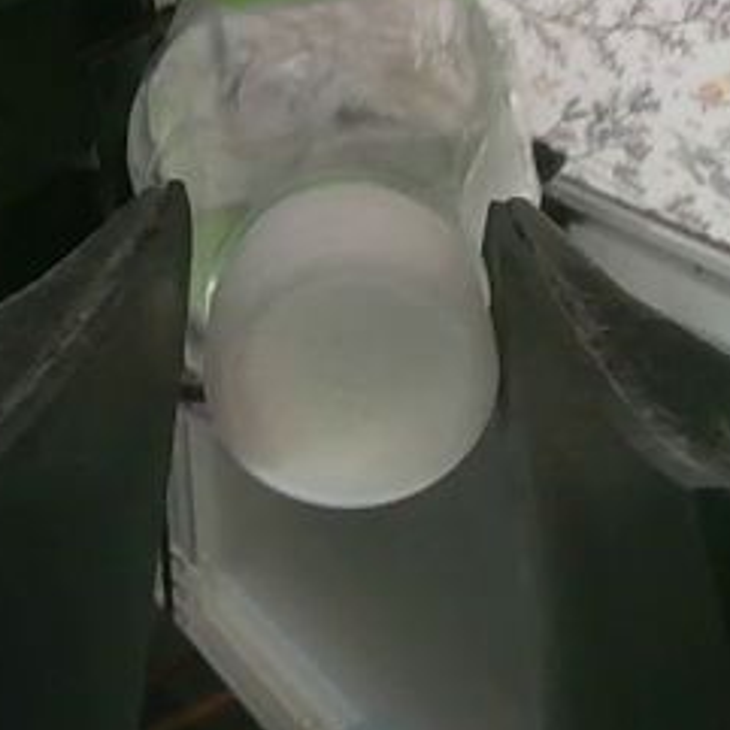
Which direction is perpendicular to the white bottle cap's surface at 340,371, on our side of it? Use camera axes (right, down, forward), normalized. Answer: [-0.02, 0.41, -0.91]
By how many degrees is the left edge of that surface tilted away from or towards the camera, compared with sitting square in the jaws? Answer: 2° away from the camera.
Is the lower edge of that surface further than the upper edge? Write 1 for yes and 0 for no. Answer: 1
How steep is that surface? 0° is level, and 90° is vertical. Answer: 51°.
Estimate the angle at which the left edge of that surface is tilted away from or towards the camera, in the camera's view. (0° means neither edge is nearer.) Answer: 3° away from the camera.
